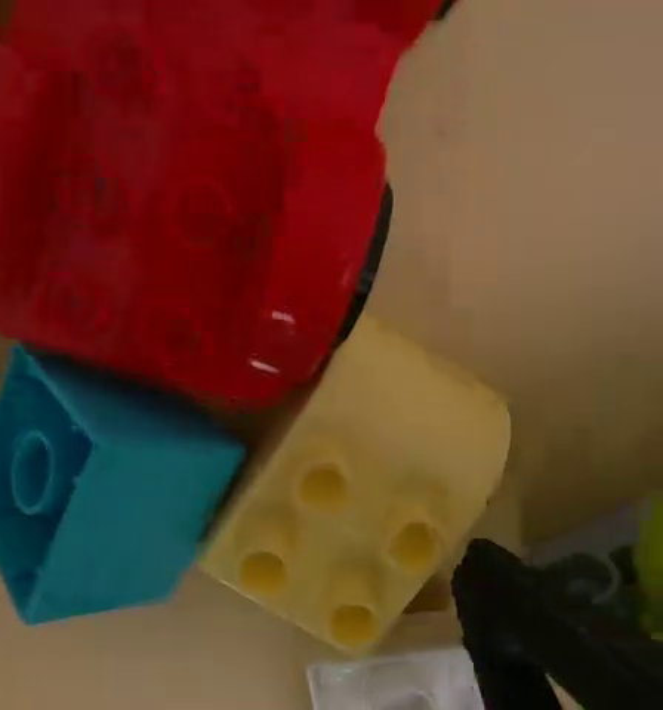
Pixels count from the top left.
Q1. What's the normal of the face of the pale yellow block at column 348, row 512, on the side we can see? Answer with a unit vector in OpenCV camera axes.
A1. x=0.12, y=0.21, z=-0.97

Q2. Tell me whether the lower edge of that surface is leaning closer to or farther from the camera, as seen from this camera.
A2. Farther.

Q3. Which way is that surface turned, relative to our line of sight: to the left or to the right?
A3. Right.

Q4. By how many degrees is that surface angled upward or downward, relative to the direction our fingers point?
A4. 14° up.

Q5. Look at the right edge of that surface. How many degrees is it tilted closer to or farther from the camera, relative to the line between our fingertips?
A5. 5° closer.

